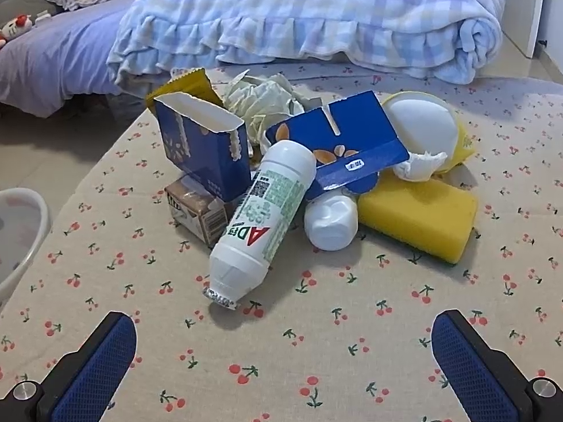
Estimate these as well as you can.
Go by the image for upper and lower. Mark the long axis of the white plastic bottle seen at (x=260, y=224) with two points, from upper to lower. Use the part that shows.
(x=301, y=145) and (x=219, y=305)
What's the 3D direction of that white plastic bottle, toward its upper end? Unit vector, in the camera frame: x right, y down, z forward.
x=0.44, y=-0.87, z=0.22
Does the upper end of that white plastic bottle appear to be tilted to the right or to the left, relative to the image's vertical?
To the right.
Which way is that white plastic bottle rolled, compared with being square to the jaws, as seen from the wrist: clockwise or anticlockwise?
Clockwise.
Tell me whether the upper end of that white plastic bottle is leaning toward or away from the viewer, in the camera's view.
Away from the viewer.
